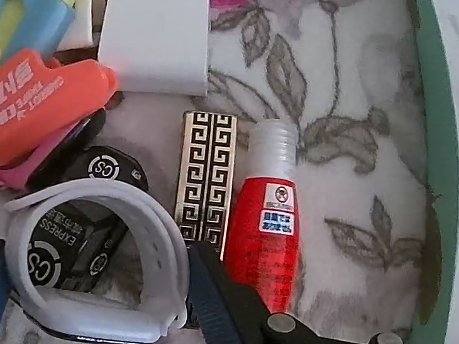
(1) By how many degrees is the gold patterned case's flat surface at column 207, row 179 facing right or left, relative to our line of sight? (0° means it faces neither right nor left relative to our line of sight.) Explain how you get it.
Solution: Normal (right, down, forward): [0.10, -0.18, -0.98]
Result: right by 3 degrees
